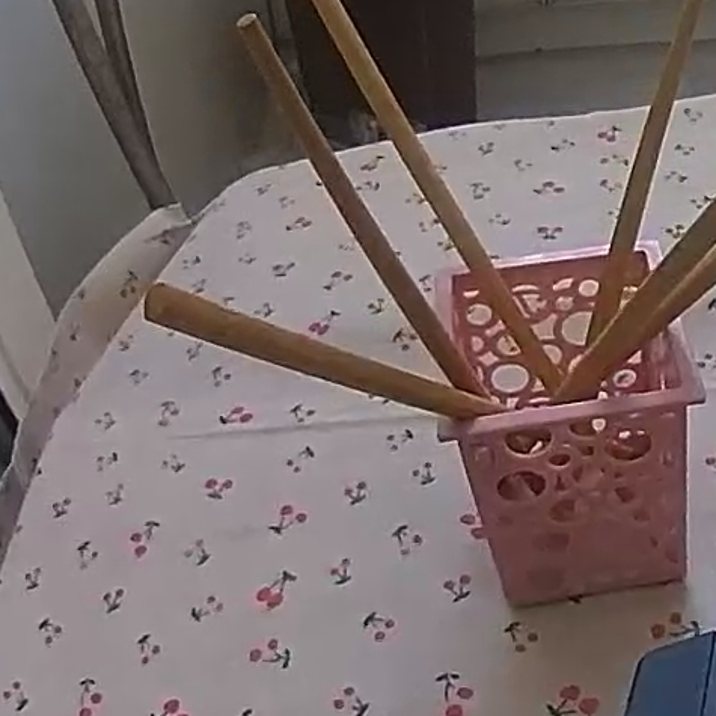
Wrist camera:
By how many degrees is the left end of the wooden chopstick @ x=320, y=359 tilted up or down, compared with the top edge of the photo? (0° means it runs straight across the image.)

19 deg up

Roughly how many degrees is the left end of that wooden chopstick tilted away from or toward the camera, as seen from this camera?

48 deg toward the camera

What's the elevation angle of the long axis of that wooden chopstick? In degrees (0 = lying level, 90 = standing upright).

51 deg

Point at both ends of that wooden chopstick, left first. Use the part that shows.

x=144, y=297 and x=500, y=417

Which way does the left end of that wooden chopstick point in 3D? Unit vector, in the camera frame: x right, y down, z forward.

[-0.64, -0.21, -0.74]

